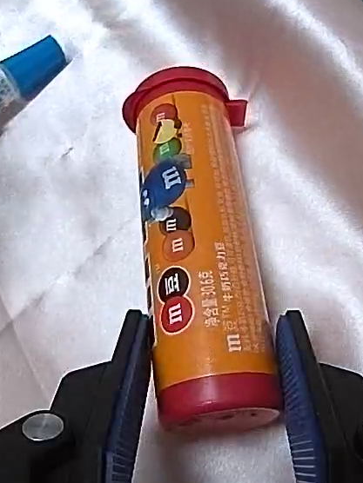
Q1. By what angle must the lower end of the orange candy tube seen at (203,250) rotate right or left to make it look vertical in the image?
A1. turn it left by 8°

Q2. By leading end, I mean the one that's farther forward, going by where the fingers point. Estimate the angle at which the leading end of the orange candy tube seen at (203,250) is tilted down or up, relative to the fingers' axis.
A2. up by 39°

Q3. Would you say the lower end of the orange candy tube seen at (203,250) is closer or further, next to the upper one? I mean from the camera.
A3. closer

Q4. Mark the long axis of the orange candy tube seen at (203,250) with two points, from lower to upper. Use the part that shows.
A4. (230,432) and (176,66)

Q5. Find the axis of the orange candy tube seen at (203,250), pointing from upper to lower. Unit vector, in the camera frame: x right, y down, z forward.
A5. [0.10, 0.84, -0.53]

